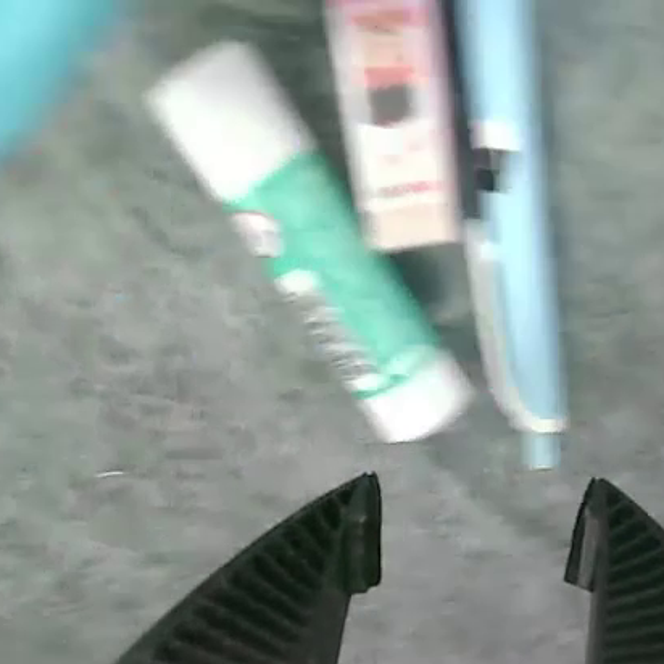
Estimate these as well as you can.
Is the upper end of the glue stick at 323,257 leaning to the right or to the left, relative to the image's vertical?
left

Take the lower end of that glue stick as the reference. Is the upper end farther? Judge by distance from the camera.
no

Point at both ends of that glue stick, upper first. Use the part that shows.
192,54 and 436,433

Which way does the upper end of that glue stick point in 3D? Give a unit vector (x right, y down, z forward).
[-0.54, -0.81, -0.22]

